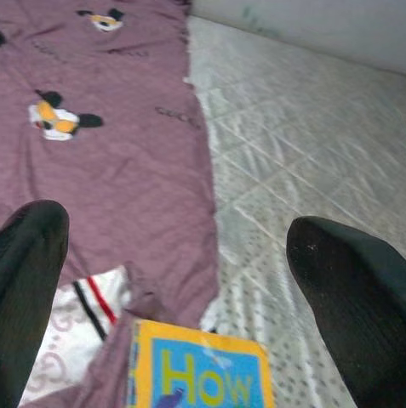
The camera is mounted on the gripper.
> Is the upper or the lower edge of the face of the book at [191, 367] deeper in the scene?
Upper.
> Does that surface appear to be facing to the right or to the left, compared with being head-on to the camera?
Right.
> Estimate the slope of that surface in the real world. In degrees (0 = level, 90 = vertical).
13 deg.
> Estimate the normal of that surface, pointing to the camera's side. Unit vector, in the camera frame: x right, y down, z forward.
[0.55, -0.52, -0.66]
